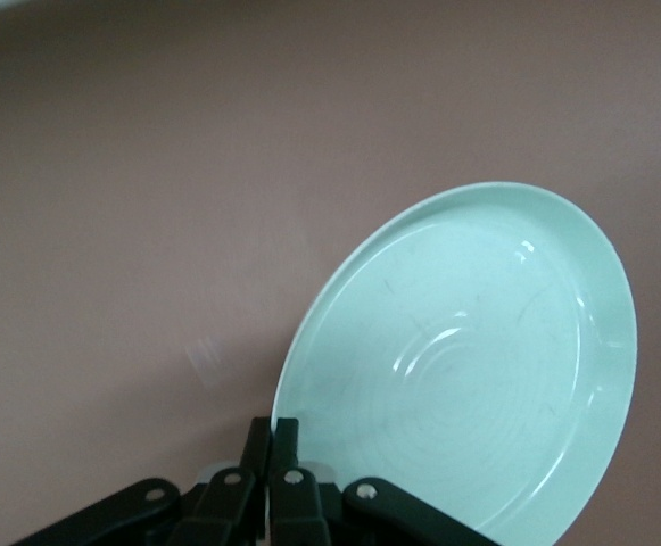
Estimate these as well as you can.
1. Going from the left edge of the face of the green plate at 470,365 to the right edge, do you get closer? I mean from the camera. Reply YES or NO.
NO
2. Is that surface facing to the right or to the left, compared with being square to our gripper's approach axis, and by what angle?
to the right by 16°
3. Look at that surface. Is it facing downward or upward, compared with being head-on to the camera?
downward
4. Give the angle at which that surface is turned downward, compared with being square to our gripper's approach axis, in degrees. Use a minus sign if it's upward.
5
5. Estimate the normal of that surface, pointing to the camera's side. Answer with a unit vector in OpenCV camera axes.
(0.33, 0.15, -0.93)
